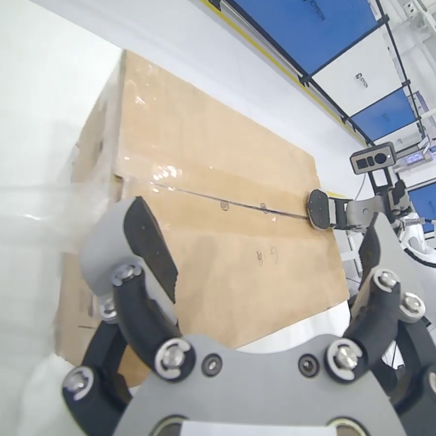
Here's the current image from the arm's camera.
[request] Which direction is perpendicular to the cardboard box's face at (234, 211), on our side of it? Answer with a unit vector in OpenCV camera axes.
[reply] (0.61, -0.24, -0.75)
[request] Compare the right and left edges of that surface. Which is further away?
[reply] right
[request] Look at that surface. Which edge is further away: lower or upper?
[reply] upper
